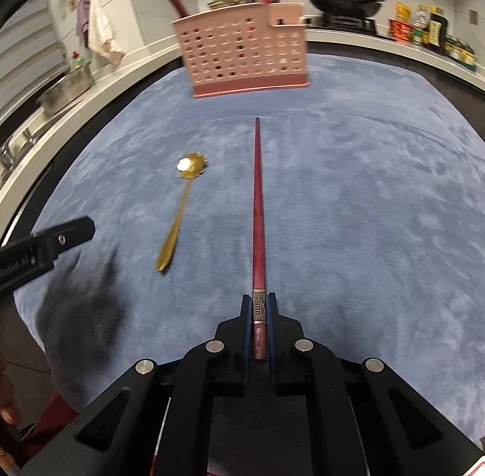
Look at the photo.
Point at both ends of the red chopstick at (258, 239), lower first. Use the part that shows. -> (259, 361) and (257, 118)
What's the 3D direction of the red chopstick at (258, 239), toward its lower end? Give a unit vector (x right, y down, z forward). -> x=-0.03, y=0.82, z=-0.56
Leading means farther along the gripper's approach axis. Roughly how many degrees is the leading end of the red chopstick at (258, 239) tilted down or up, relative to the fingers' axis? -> 43 degrees up
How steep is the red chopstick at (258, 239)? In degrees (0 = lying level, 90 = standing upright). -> 3 degrees
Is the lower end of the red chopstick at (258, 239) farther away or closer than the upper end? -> closer
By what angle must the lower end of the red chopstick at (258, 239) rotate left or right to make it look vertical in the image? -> turn it 1 degree left
